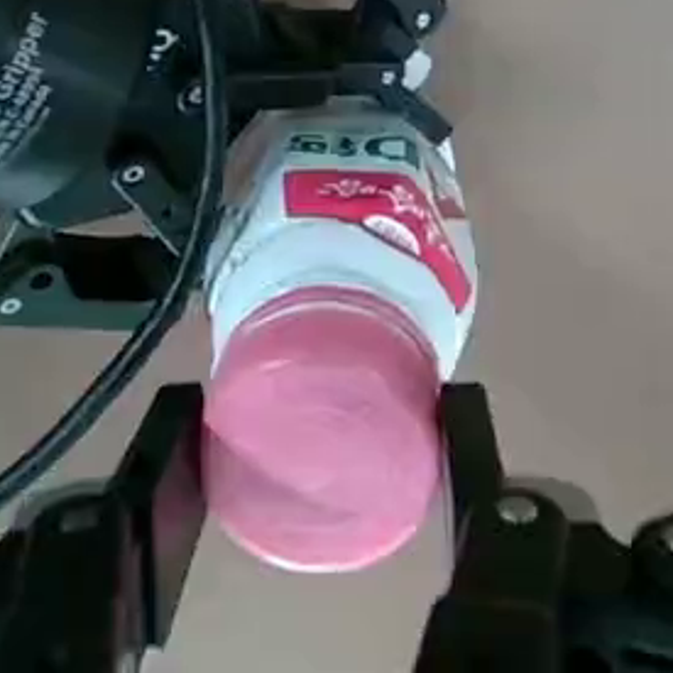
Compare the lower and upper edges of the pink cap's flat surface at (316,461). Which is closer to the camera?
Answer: Upper.
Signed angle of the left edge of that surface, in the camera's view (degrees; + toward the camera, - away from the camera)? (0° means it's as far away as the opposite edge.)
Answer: -5
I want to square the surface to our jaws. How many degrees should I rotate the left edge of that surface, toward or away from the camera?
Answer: Turn it 1 degree toward the camera.
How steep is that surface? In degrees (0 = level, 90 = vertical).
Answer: 7 degrees.
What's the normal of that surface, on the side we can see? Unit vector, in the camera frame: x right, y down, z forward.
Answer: x=-0.06, y=0.29, z=-0.96
